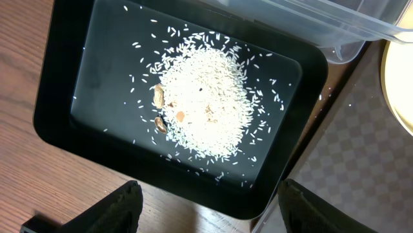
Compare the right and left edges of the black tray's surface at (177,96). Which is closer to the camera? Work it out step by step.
Normal (right, down, forward): x=-0.13, y=0.18, z=-0.98
Result: right
